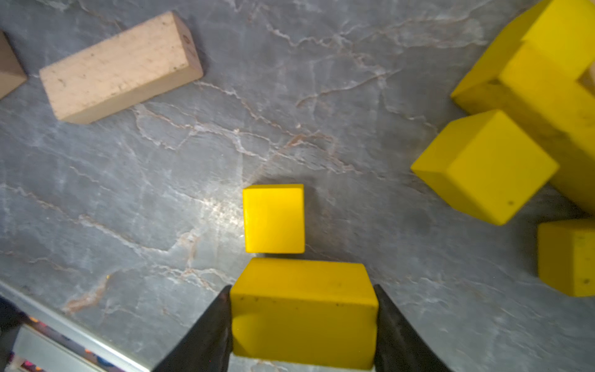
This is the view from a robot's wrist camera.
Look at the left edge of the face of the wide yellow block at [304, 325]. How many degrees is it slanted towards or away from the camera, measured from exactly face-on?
away from the camera by 5 degrees
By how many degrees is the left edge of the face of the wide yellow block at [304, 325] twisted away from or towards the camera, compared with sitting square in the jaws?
away from the camera by 5 degrees
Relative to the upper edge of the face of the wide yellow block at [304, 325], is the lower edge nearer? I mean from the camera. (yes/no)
no
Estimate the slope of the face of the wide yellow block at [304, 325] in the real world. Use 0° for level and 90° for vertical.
1 degree
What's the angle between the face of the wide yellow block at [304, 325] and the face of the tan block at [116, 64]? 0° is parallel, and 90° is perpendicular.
3 degrees
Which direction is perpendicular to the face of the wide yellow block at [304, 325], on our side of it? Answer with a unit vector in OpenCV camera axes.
(-0.09, 0.13, -0.99)
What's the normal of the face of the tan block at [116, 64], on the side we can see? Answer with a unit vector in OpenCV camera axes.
(-0.06, 0.17, -0.98)
